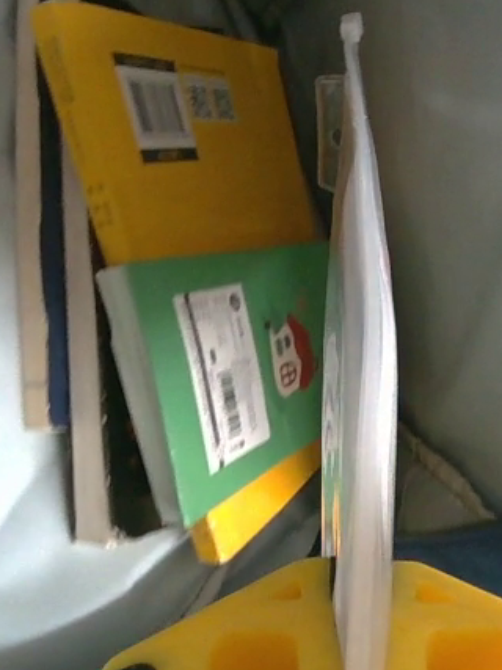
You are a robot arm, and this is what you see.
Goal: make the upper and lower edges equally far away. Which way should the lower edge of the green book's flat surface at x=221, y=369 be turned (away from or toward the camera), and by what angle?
Turn it away from the camera by 1 degree.

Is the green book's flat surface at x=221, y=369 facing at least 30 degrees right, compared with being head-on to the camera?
Yes.

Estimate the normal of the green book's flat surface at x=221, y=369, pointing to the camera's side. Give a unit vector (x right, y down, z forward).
[0.78, -0.05, -0.62]

